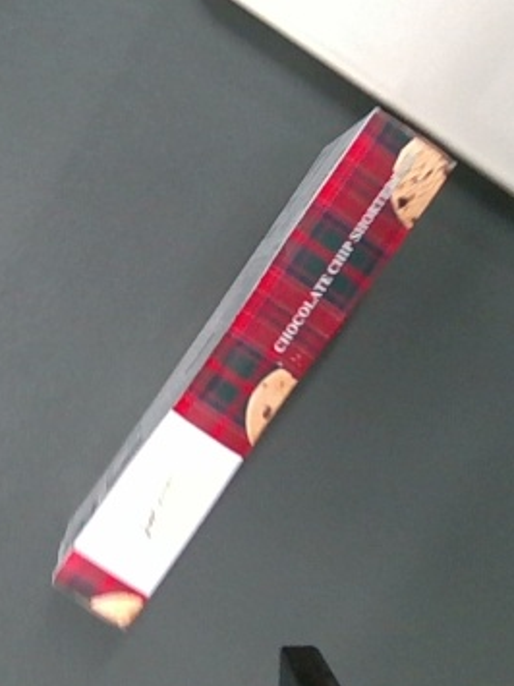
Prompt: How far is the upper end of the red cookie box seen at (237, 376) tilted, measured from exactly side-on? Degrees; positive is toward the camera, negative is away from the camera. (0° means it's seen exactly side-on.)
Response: 0

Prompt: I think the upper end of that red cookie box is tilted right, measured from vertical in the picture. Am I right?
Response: yes

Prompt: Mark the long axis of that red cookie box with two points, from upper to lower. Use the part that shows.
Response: (408, 126) and (81, 604)

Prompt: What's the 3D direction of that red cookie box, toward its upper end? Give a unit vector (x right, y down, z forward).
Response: [0.56, -0.83, 0.05]

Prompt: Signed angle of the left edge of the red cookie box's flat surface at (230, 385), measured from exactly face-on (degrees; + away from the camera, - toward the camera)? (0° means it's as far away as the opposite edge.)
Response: -10

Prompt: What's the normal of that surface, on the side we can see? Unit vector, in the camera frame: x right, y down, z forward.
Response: [0.20, 0.08, -0.98]

